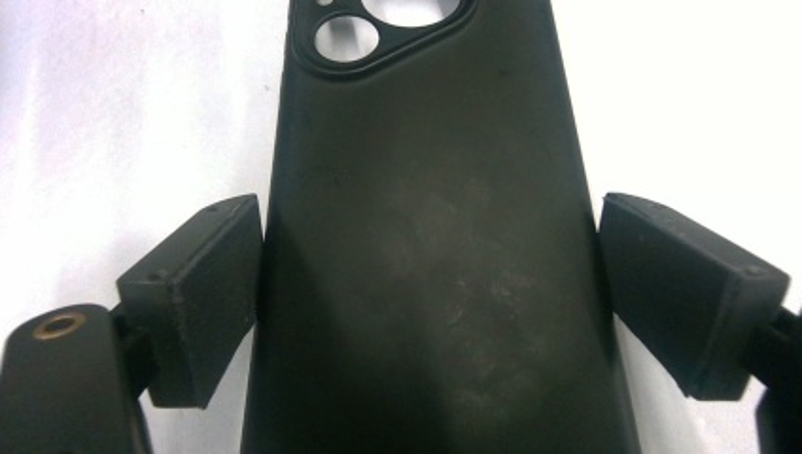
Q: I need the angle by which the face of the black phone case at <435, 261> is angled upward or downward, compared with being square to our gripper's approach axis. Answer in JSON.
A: {"direction": "up", "degrees": 36}
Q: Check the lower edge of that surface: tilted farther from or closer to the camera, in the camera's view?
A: closer
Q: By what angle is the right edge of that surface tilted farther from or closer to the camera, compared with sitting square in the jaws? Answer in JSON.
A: {"direction": "closer", "degrees": 2}
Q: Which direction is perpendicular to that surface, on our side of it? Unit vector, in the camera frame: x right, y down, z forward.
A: (-0.02, -0.30, -0.95)
